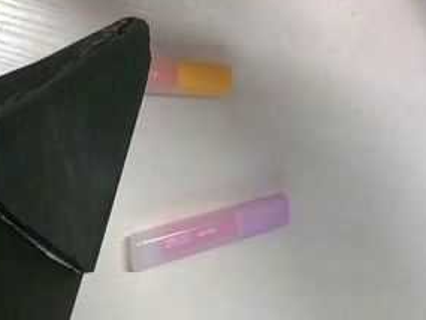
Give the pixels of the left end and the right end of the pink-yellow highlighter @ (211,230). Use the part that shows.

(128,254) and (289,207)

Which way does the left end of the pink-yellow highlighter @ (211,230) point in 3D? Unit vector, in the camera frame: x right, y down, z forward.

x=-0.90, y=0.17, z=-0.40

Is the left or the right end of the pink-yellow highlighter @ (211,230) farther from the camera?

the right end

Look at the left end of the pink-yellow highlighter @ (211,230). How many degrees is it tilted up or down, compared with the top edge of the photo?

down by 17 degrees

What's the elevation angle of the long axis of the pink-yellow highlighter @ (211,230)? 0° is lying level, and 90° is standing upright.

4 degrees

